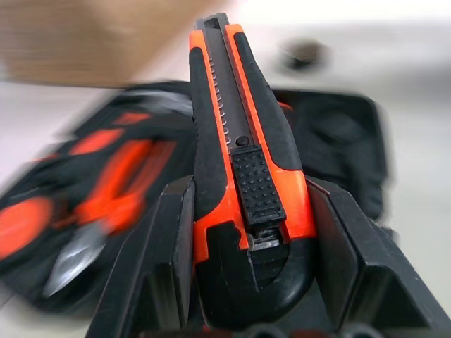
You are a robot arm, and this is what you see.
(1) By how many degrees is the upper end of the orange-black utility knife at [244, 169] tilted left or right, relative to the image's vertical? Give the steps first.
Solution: Ends: upper [221, 13]; lower [267, 327]
Result: left by 8 degrees
